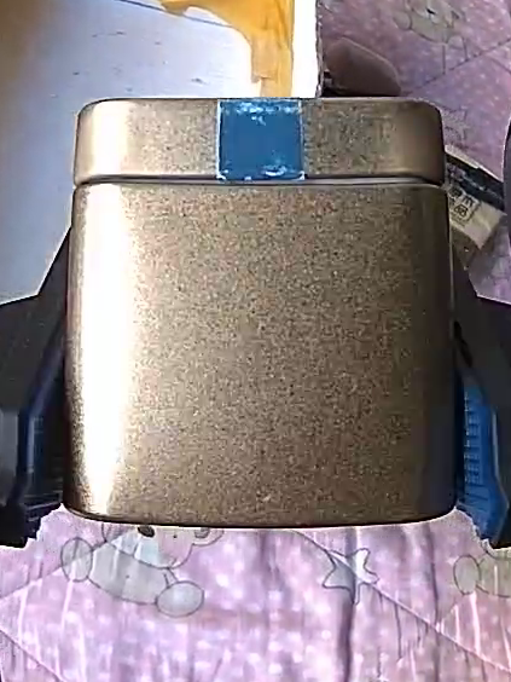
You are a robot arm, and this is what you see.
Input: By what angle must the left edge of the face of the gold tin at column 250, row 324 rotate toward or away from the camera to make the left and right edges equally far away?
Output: Turn it 1° toward the camera.
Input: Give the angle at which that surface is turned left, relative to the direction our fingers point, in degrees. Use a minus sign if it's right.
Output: 1
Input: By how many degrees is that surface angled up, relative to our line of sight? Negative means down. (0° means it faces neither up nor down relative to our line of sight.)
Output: -2
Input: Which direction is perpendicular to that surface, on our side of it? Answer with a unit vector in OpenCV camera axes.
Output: [0.00, 0.06, -1.00]
